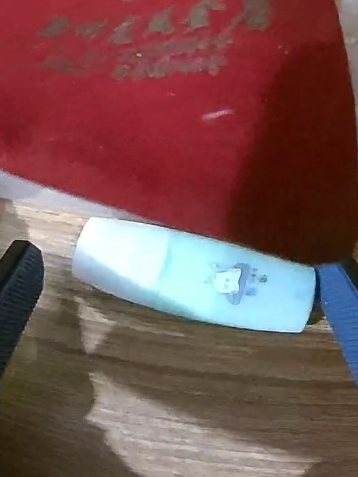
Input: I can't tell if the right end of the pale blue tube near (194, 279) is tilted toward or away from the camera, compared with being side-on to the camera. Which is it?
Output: toward
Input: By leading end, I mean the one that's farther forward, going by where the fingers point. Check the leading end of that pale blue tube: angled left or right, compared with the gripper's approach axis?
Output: left
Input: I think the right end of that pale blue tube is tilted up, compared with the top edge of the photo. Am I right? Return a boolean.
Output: false
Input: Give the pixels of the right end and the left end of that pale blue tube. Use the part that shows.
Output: (315, 306) and (76, 244)
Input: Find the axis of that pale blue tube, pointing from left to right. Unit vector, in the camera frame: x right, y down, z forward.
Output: (0.95, 0.25, -0.19)
